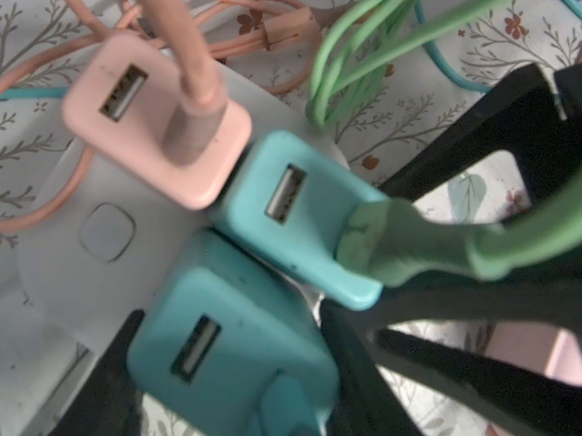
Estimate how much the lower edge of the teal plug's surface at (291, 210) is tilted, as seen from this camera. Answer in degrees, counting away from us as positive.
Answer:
2
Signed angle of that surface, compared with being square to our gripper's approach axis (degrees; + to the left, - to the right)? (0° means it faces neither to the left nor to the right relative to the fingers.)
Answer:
-4
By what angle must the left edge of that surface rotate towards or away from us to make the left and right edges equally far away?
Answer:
Turn it 13° away from us
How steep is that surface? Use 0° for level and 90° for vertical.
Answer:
5°
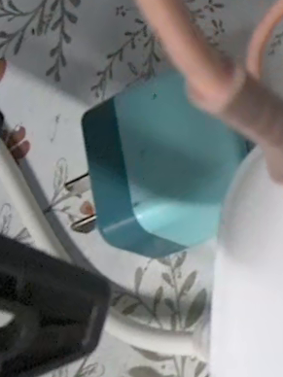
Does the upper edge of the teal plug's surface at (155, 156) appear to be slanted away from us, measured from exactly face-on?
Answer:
Yes
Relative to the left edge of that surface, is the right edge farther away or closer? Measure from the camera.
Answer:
Closer
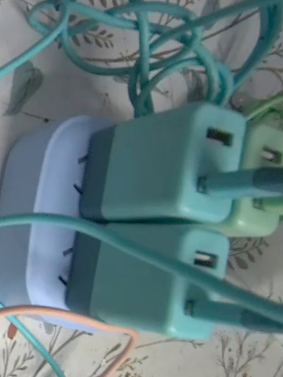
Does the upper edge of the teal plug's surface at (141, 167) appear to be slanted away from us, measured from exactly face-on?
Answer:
Yes
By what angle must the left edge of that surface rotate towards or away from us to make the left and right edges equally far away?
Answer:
Turn it 41° towards us
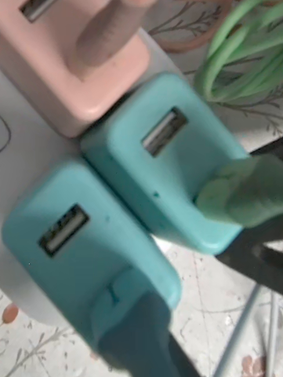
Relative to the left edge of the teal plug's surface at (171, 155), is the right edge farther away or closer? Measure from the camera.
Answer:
Farther away
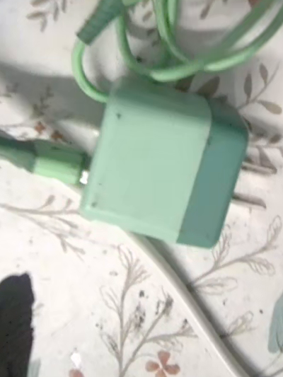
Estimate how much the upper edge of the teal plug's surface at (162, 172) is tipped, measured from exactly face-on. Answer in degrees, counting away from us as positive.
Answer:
-23
